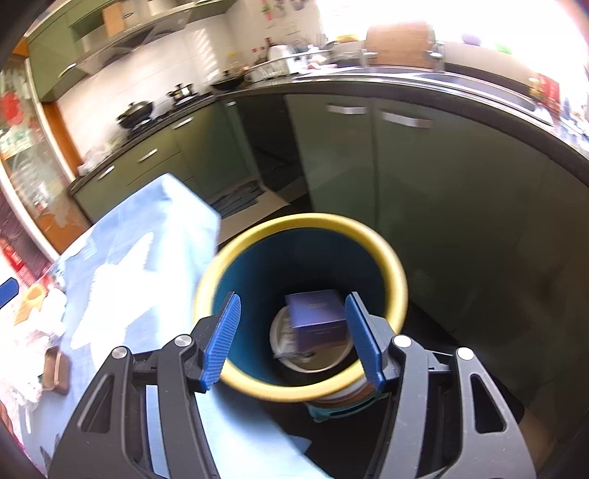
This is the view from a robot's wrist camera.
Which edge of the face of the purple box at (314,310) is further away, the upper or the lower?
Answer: The upper edge
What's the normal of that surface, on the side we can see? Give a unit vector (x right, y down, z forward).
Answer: [0.03, -0.86, -0.51]
